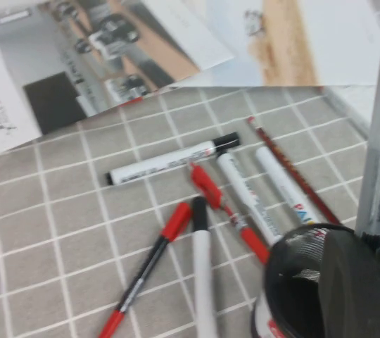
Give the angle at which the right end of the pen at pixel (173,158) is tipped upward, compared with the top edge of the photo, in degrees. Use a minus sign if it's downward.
18
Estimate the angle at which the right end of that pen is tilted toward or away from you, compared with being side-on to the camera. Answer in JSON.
{"direction": "away", "degrees": 11}
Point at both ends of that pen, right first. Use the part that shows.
(239,137) and (107,180)
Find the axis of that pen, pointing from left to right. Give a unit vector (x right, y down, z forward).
(0.93, -0.31, 0.21)
